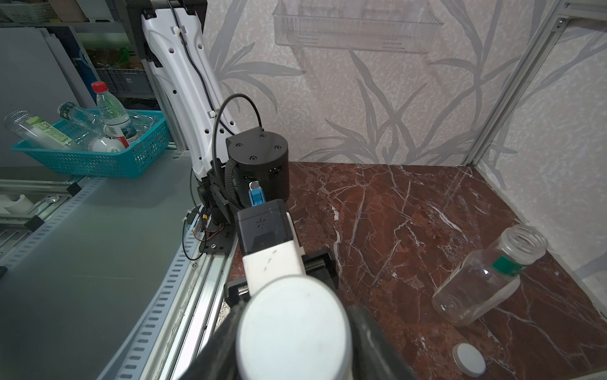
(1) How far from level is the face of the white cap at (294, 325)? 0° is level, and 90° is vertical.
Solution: 6°
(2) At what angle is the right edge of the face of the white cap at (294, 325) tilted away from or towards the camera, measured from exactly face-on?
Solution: 1° away
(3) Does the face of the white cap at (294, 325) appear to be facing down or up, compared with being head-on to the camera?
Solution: Up
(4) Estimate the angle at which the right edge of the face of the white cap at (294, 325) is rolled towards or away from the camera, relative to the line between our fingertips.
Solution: 2° away
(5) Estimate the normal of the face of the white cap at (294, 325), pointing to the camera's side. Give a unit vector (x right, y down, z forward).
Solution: x=0.05, y=-0.67, z=-0.74
